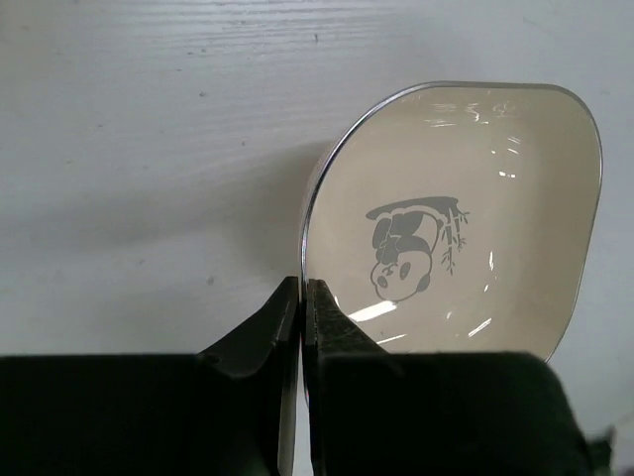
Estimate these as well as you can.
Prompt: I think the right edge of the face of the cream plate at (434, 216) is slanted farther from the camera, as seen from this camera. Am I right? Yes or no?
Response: Yes.

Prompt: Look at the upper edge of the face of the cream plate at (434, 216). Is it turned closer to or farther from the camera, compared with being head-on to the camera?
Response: Closer to the camera.

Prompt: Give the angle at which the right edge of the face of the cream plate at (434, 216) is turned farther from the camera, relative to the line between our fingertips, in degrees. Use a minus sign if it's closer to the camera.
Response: 19

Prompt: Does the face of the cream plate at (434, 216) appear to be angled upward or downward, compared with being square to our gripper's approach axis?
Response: Upward.

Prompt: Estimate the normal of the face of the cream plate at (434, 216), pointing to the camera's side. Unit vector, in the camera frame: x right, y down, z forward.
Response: [0.33, 0.30, -0.90]

